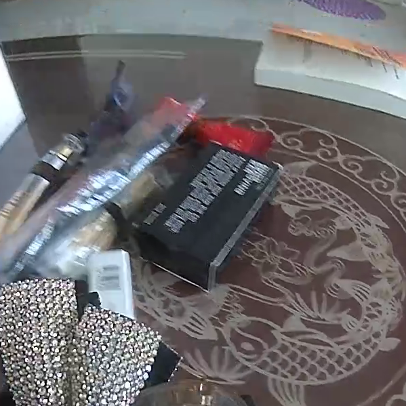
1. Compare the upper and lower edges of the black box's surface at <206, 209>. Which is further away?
the upper edge
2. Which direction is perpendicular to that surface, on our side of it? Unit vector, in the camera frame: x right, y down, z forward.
[0.02, -0.70, -0.72]
